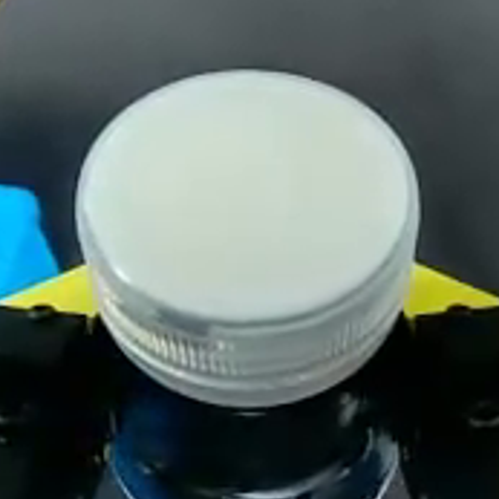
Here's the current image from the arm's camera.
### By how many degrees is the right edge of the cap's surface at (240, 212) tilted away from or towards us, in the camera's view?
1 degree towards us

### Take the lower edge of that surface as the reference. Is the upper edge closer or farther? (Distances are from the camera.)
Farther

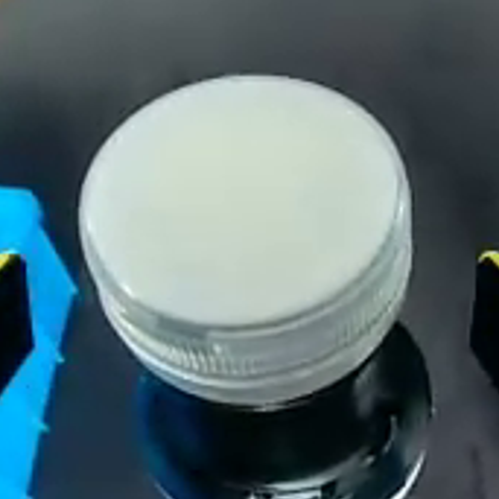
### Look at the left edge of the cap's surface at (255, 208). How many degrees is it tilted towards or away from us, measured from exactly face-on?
8 degrees away from us

